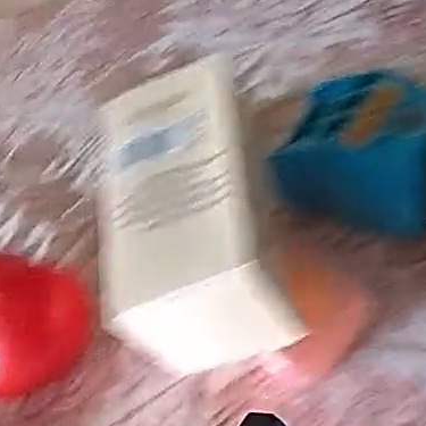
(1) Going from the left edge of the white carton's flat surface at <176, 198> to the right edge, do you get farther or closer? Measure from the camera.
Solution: Closer
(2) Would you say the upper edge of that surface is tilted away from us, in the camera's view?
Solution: Yes
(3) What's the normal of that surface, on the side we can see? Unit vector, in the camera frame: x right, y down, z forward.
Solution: [-0.38, -0.53, -0.76]
